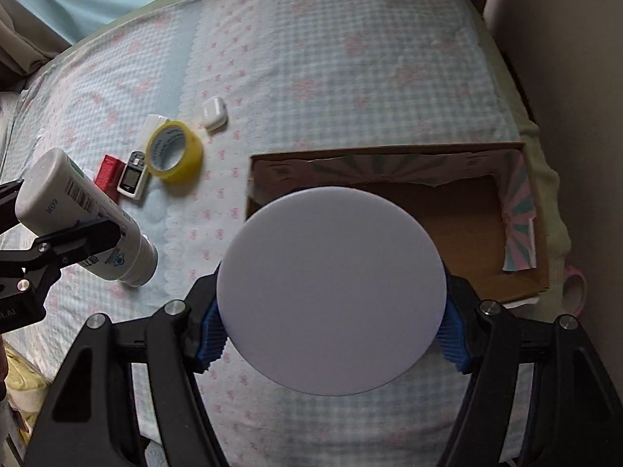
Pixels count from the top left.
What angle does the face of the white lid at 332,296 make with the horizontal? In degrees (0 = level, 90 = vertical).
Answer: 11°.
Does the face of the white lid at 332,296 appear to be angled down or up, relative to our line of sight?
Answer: Down.
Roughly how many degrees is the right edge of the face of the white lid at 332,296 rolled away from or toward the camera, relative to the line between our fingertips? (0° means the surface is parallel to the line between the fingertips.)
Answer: Toward by 2°.
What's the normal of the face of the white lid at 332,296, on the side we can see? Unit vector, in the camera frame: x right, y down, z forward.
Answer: [-0.10, 0.09, -0.99]
